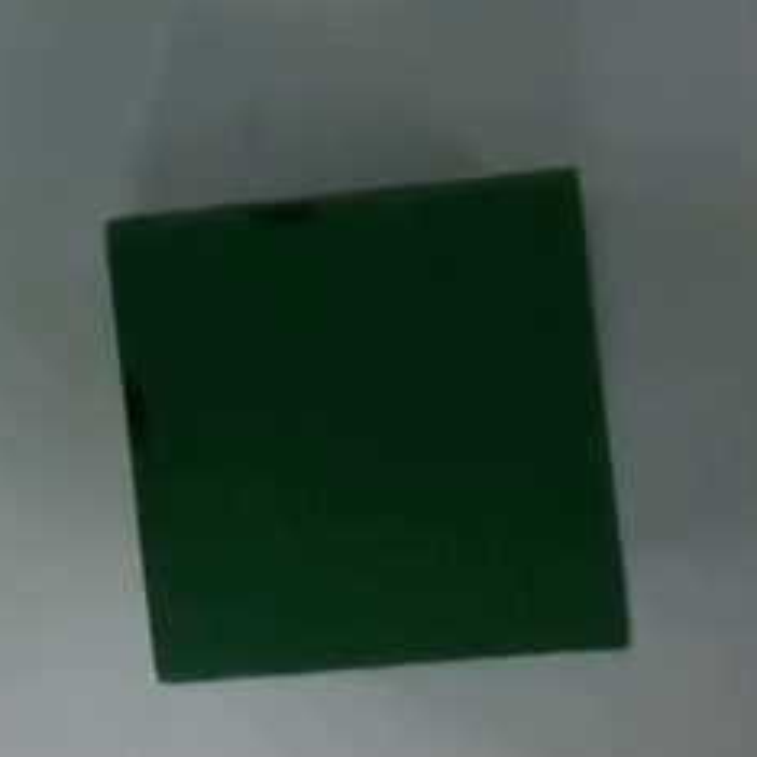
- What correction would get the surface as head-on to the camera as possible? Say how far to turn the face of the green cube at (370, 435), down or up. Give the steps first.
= Normal (right, down, forward): x=0.09, y=0.02, z=-1.00
Result: turn it up by 3 degrees
